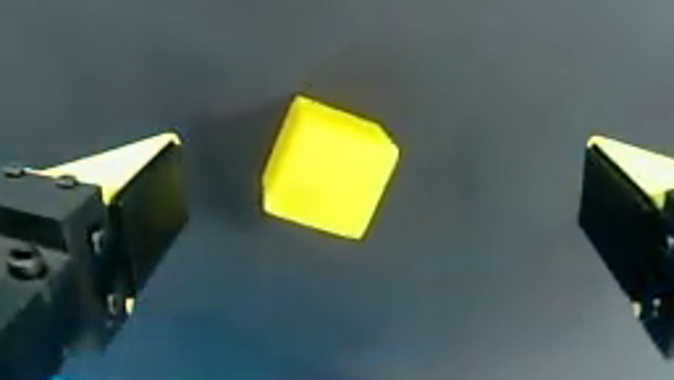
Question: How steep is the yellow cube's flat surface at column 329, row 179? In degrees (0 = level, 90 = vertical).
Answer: 1°.

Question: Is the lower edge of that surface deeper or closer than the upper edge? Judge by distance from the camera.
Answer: Deeper.

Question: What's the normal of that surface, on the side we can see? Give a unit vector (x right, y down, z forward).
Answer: (0.14, 0.38, -0.91)

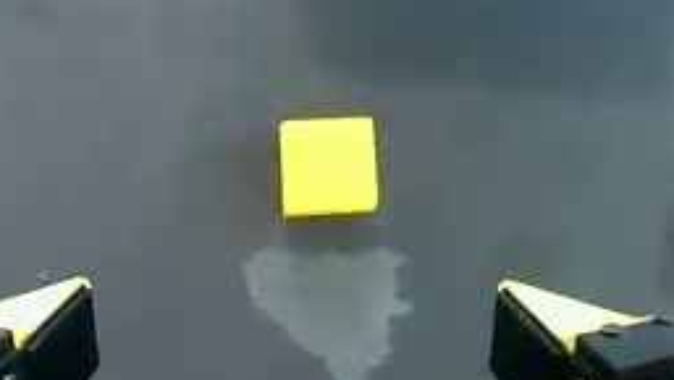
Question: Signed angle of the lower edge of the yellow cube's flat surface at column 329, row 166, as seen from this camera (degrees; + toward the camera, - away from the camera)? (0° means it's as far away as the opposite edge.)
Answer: 5

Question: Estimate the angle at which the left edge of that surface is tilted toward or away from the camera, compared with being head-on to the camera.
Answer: 5° toward the camera.

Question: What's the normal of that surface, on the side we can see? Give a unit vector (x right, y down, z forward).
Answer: (0.10, -0.05, -0.99)

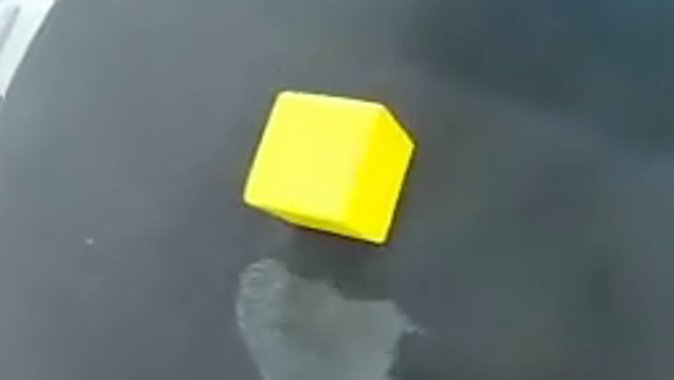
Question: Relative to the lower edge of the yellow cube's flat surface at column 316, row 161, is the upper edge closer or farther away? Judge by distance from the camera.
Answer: Farther away.

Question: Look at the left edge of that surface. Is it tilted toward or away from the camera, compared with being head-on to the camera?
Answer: Away from the camera.

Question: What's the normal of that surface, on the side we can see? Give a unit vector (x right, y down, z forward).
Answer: (-0.39, -0.25, -0.88)

